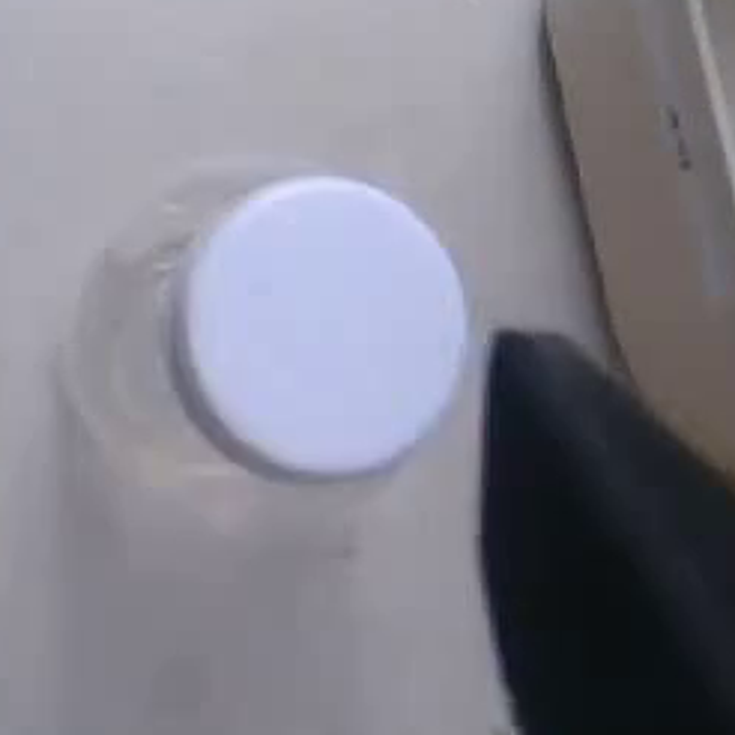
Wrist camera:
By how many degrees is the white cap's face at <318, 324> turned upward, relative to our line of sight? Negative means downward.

8

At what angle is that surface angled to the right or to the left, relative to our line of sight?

11° to the right

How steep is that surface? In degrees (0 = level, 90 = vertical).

5°

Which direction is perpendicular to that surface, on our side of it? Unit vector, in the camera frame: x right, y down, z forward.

[0.21, -0.11, -0.97]

